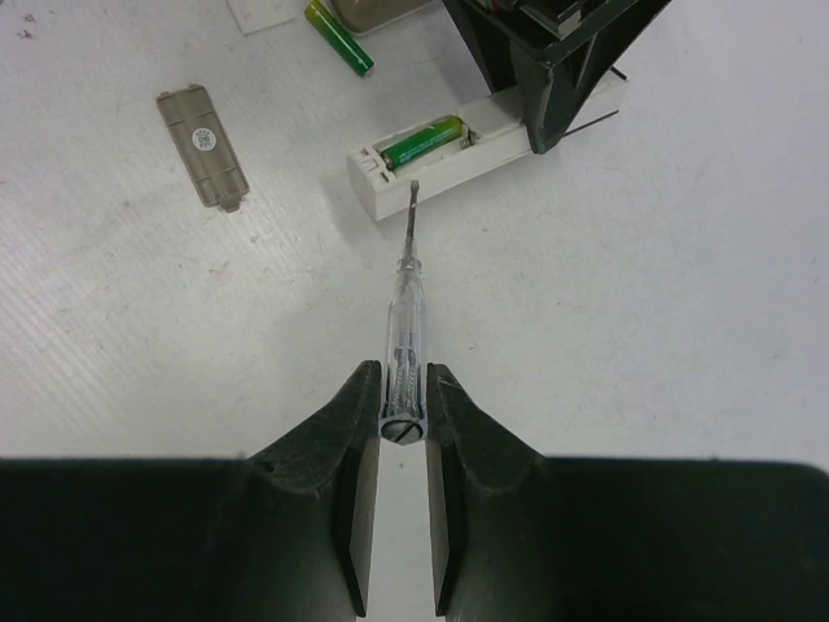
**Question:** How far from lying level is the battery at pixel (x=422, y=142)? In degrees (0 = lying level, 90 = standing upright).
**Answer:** 3 deg

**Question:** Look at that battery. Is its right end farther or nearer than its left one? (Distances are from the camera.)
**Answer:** farther

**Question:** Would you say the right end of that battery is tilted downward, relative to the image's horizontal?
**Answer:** no

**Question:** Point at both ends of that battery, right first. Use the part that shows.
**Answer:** (x=462, y=121) and (x=383, y=162)

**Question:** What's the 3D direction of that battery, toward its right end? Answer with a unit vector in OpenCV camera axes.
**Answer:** x=0.78, y=-0.52, z=0.35

